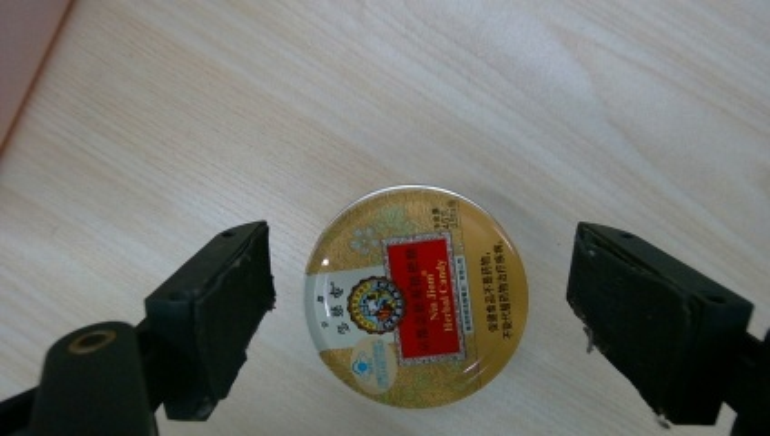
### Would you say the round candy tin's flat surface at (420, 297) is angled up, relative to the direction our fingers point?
Yes

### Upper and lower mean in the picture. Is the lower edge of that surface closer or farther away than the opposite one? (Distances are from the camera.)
Farther away

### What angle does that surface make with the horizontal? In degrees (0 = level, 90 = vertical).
1 degree

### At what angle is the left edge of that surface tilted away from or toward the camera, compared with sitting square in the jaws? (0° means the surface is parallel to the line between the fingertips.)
3 degrees away

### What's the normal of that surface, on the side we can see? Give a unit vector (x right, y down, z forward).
x=-0.04, y=0.08, z=-1.00

